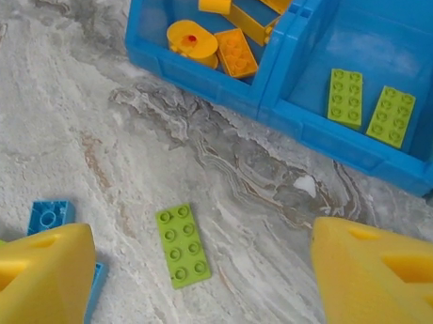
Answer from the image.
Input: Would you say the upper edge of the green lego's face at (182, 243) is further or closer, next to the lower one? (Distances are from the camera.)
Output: Further
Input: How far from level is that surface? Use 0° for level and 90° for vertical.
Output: 0°
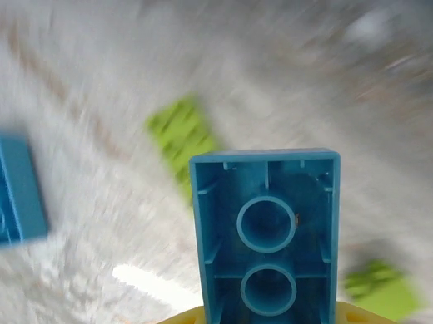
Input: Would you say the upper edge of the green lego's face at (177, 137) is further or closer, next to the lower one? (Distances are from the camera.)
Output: Further
